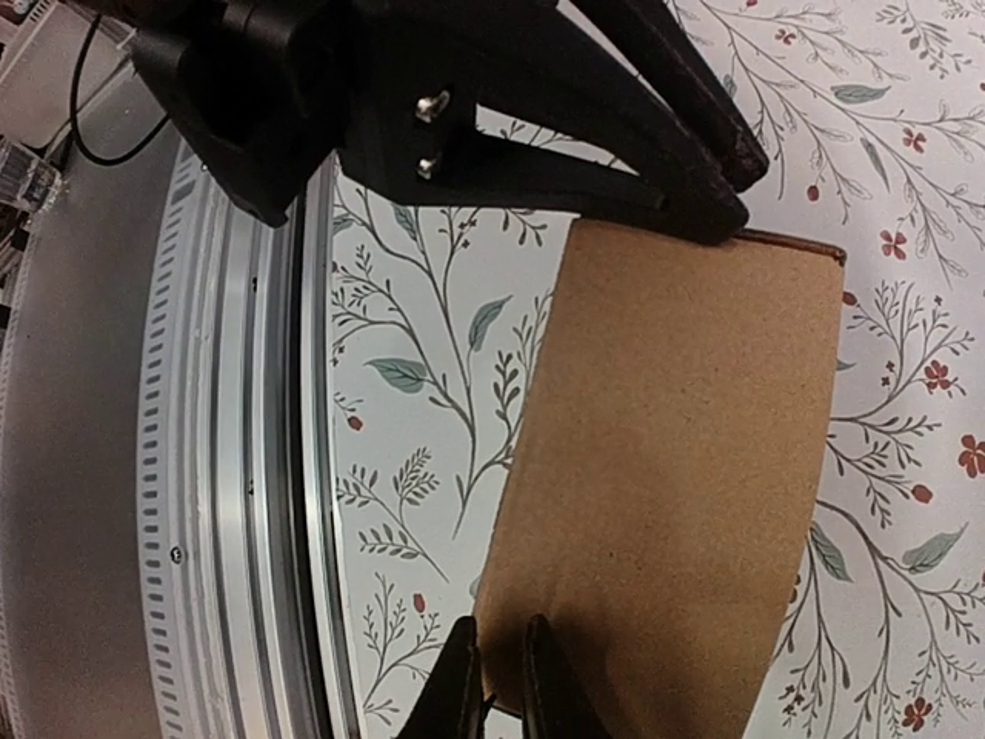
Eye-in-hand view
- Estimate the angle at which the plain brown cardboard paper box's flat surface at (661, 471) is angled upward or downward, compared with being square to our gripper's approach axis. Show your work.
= Normal (right, down, forward): [-0.34, -0.24, -0.91]
Fingers: [0.00, -0.42, 0.91]
Result: 40 deg upward.
